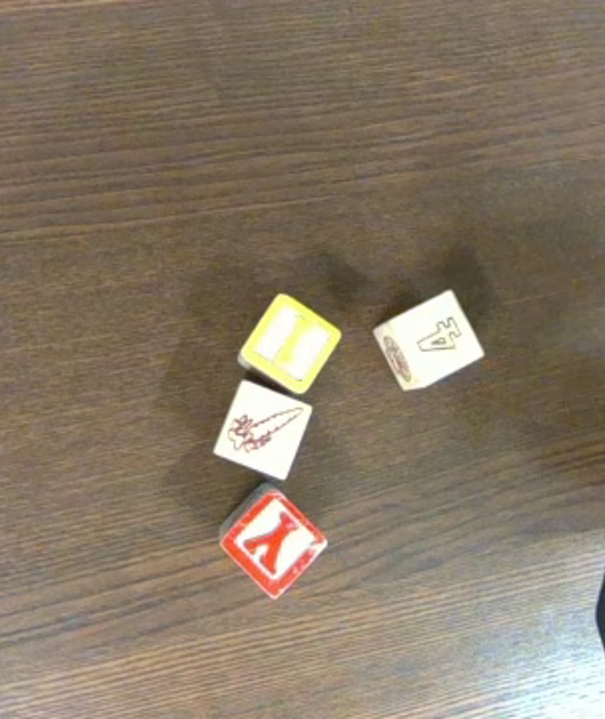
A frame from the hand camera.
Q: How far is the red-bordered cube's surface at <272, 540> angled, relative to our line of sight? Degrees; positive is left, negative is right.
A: -4
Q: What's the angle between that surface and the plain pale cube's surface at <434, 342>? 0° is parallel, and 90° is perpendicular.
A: 1 degree.
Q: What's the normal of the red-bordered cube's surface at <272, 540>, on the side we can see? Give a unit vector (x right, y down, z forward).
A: x=0.11, y=-0.09, z=-0.99
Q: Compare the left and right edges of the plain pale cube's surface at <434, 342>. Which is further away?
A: The right edge.
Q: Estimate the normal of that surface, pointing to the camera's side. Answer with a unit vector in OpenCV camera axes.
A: x=0.10, y=-0.08, z=-0.99
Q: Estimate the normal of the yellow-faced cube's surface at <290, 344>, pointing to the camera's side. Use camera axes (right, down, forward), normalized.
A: x=0.14, y=-0.07, z=-0.99
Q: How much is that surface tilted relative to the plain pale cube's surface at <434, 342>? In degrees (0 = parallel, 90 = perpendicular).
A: 2 degrees.
